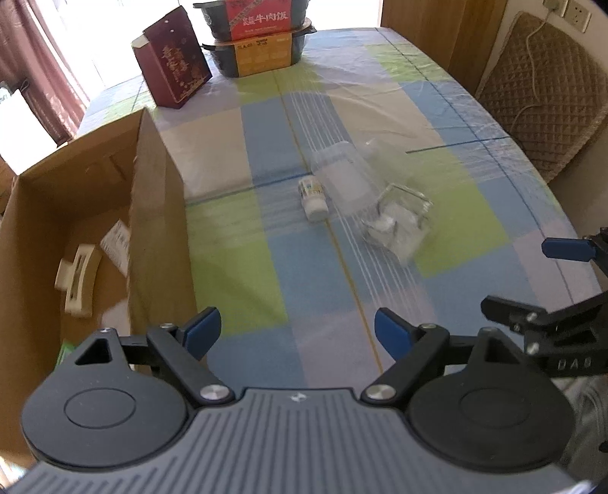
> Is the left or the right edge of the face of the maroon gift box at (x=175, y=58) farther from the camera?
The right edge
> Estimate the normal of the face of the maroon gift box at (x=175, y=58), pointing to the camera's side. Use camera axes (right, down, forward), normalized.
(0.91, 0.32, -0.25)
